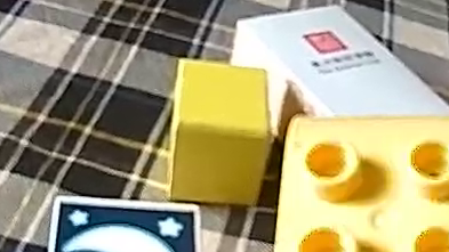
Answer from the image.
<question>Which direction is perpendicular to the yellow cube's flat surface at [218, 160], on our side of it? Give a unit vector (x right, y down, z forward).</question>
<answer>x=-0.01, y=0.61, z=-0.79</answer>
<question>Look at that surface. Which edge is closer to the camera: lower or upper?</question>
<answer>The upper edge</answer>
